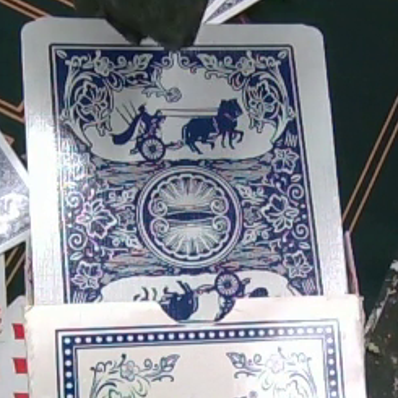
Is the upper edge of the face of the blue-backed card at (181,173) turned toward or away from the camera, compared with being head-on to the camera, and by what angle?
26 degrees away from the camera

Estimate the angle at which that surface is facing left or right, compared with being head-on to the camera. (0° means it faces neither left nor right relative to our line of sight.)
5 degrees right

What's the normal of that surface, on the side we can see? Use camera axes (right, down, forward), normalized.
[0.10, -0.41, -0.91]

